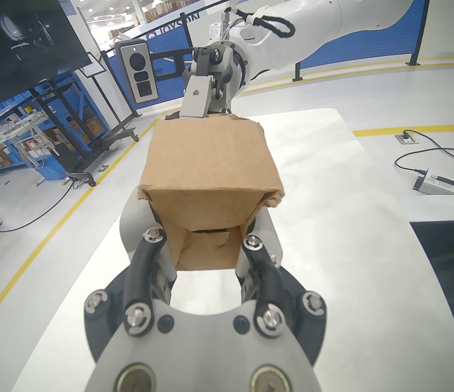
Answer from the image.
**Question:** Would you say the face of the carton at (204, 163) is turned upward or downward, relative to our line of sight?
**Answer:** up

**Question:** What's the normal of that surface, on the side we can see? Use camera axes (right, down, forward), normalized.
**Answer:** (0.10, -0.60, -0.79)

